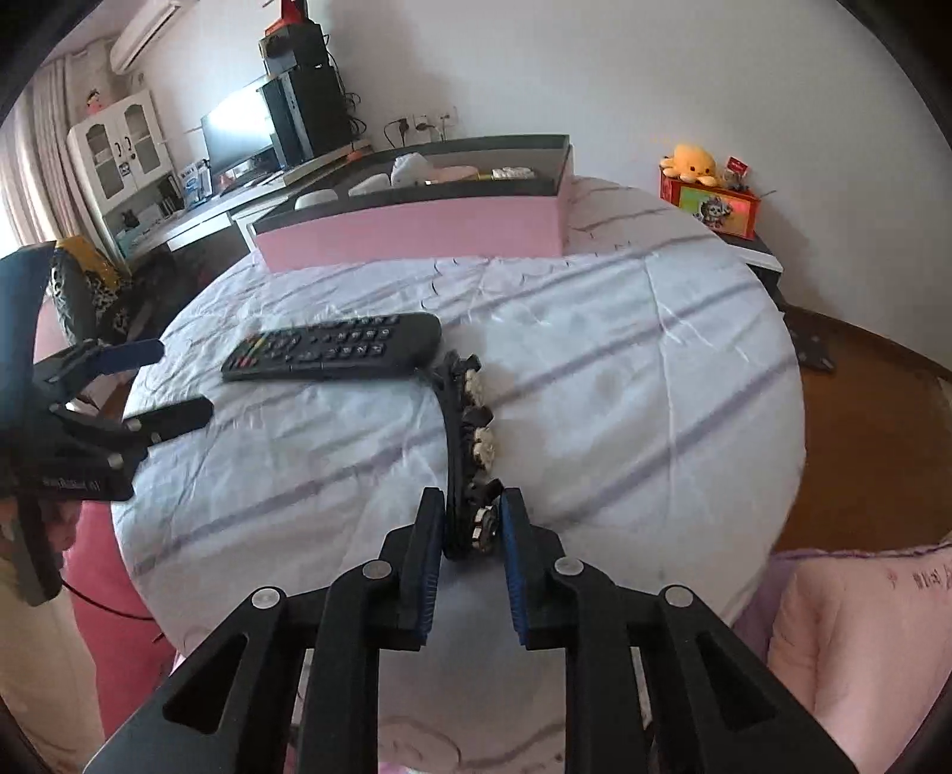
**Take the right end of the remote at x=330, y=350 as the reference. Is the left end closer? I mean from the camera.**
no

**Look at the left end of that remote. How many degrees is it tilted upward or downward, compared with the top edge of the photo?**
5 degrees downward

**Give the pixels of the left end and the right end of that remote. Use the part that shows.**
x=220, y=362 and x=442, y=343

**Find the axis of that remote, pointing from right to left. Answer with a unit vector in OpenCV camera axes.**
[-0.98, 0.01, 0.20]

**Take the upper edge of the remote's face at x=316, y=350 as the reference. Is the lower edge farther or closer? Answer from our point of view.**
closer

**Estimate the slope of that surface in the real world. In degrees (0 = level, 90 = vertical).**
2 degrees

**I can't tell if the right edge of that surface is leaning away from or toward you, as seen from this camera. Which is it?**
toward me

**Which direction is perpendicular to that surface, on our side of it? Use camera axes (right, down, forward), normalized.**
[-0.17, -0.68, -0.71]

